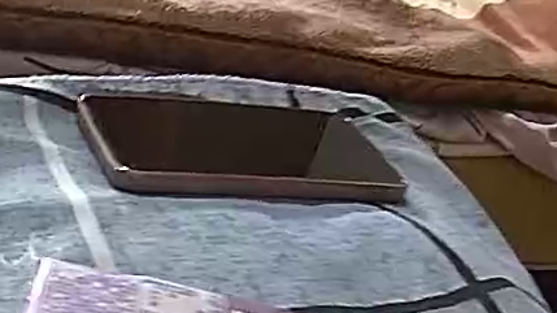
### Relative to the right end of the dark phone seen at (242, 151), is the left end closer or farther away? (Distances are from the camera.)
closer

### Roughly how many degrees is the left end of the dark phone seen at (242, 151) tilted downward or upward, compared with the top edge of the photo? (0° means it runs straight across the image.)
5° up

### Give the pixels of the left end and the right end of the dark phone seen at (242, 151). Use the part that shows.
(75, 139) and (407, 169)

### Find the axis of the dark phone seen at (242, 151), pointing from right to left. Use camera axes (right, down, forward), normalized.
[-0.88, -0.07, -0.46]

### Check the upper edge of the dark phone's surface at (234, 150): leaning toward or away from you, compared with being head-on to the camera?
away

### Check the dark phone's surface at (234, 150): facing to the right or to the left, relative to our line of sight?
right

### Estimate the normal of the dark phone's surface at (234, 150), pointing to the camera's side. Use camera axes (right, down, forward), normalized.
[0.30, -0.84, -0.45]

